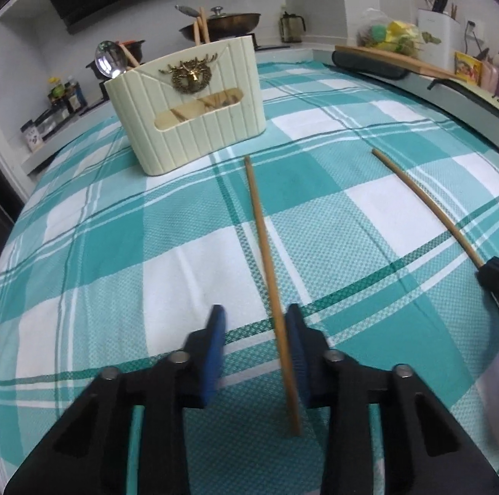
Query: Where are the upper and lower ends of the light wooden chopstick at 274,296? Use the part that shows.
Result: 246,156 and 298,435
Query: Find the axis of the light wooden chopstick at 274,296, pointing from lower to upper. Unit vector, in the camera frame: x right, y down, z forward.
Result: x=-0.11, y=-0.77, z=0.63
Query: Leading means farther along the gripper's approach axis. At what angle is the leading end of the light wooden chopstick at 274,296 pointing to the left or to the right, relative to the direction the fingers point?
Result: Left by 8°.
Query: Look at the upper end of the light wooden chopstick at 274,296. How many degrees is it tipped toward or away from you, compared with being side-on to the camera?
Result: Away by 40°.
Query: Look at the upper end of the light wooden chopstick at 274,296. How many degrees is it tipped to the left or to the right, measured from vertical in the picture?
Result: Left by 10°.
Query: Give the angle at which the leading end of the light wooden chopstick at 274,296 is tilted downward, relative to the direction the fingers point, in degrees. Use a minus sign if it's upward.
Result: -37
